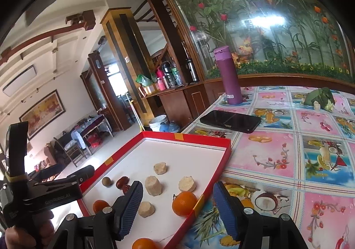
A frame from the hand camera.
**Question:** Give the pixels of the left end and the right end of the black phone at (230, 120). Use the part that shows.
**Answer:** (200, 116) and (259, 126)

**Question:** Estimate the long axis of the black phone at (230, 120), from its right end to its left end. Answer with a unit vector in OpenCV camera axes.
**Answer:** x=-0.62, y=-0.13, z=0.78

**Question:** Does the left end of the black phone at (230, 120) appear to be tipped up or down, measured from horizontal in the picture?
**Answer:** up

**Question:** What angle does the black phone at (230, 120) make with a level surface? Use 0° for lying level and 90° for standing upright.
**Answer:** 1°

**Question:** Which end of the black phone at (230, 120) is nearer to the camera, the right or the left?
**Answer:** right

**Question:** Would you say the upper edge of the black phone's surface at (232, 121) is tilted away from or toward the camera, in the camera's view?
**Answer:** away

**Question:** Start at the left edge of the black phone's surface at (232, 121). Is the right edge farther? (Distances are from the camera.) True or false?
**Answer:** false

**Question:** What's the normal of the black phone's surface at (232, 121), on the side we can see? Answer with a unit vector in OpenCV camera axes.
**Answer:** x=-0.31, y=-0.86, z=-0.40

